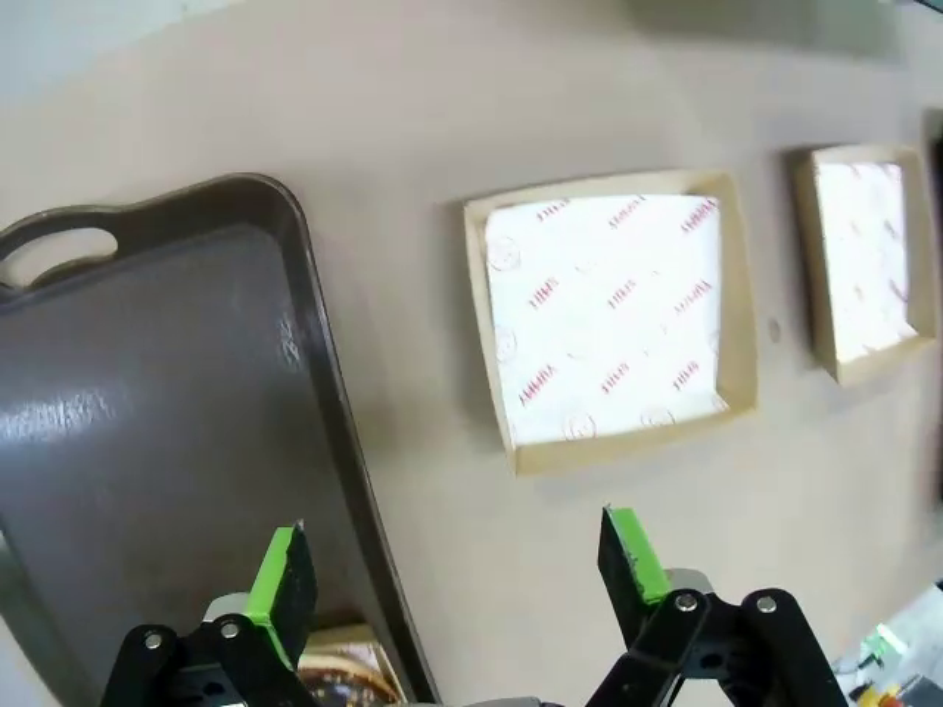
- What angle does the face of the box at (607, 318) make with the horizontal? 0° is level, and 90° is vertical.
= 0 degrees
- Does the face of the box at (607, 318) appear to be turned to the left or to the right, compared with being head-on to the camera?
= right
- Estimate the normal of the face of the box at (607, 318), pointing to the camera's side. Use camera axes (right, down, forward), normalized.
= x=0.16, y=0.15, z=-0.98
